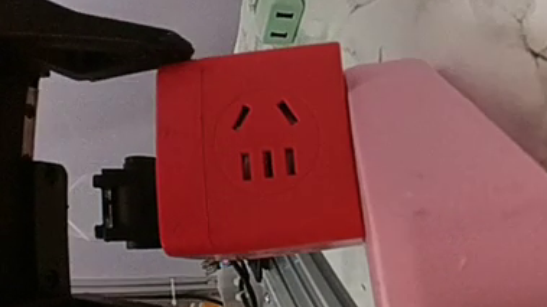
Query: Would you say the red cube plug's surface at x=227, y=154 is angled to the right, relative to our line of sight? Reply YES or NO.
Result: NO
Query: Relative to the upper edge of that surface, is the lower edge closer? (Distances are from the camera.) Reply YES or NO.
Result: YES
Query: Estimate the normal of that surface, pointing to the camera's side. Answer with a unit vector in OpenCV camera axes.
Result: x=-0.19, y=-0.23, z=-0.96
